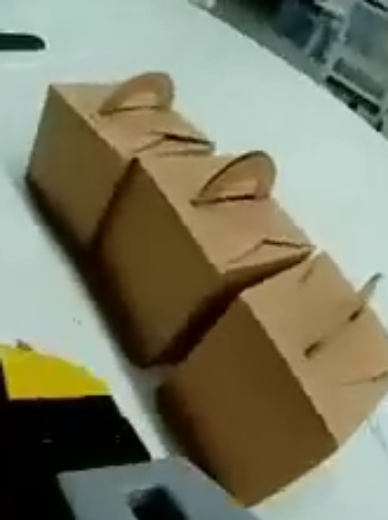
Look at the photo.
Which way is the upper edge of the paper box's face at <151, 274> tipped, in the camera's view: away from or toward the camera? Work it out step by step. Normal (right, down, forward): x=-0.71, y=0.10, z=-0.69
Result: Toward.
